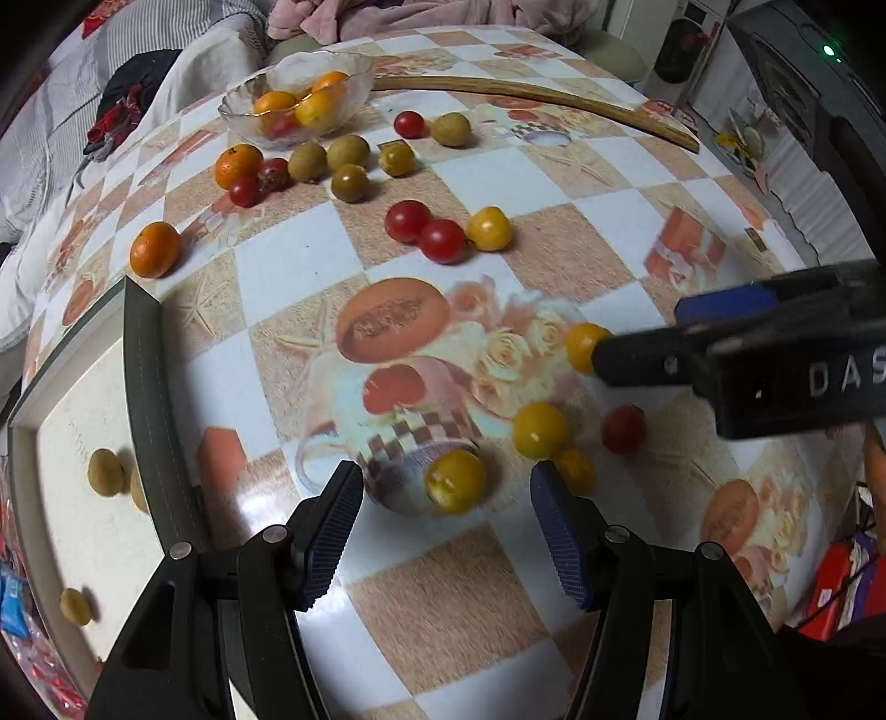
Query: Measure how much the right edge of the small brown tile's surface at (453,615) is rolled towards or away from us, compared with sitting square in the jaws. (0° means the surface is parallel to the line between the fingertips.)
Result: 0°
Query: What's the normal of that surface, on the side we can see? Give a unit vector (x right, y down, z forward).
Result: [0.01, -0.36, -0.93]
